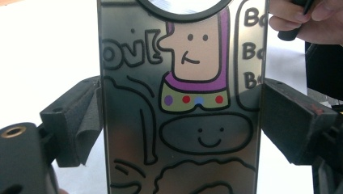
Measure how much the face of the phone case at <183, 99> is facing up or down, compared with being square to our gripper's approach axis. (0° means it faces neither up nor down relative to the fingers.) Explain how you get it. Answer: Normal (right, down, forward): (0.07, 0.15, -0.99)
Fingers: (0.00, -0.30, 0.95)
Result: Up by 9°.
